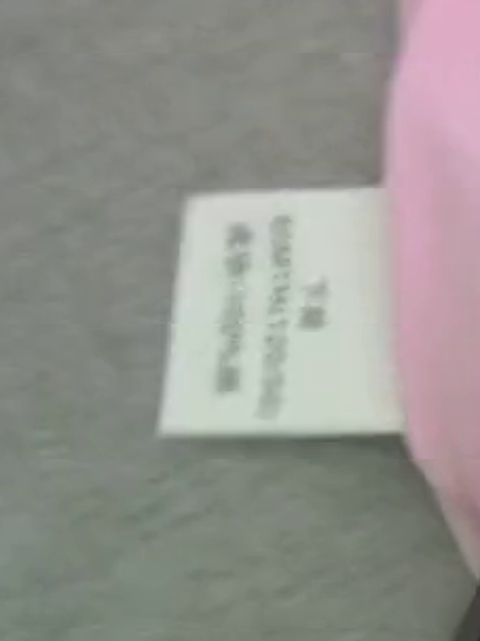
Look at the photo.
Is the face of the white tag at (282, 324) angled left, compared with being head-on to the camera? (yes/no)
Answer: Yes.
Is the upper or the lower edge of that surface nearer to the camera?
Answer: The lower edge.
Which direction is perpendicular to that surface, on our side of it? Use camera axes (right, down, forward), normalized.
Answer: x=-0.29, y=-0.36, z=-0.89
